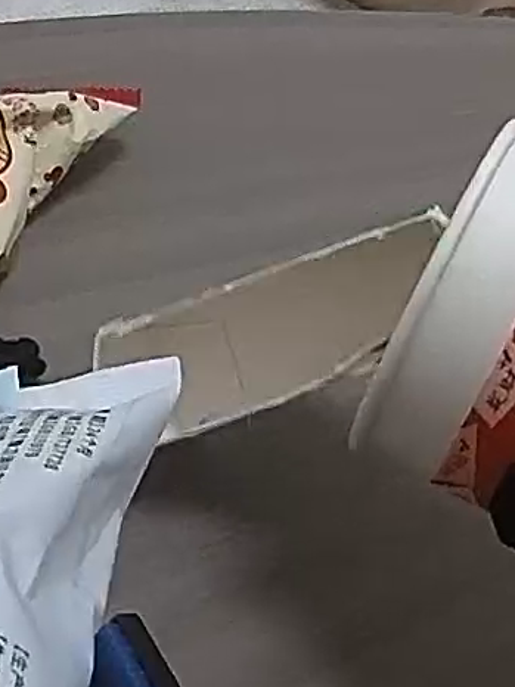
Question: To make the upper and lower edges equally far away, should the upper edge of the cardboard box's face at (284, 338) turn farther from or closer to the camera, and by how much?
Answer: Turn it closer to the camera by 28 deg.

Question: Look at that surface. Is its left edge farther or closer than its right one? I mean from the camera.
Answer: Farther.

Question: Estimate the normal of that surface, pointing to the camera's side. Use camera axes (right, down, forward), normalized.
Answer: x=-0.21, y=-0.45, z=-0.87

